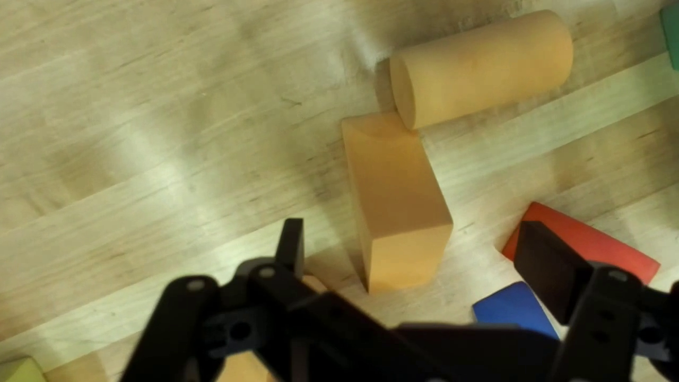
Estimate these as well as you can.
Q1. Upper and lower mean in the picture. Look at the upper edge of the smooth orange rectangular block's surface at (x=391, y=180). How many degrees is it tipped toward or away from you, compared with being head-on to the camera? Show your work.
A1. Normal (right, down, forward): x=-0.03, y=-0.50, z=-0.87
Result: Away by 32 degrees

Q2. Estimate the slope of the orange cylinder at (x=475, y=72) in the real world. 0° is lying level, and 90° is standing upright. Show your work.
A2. Ends: right (x=571, y=39); left (x=394, y=99)
Axis, left to right (right, down, forward): x=0.94, y=-0.33, z=0.04
Up: x=0.10, y=0.20, z=-0.97
Result: 0 degrees

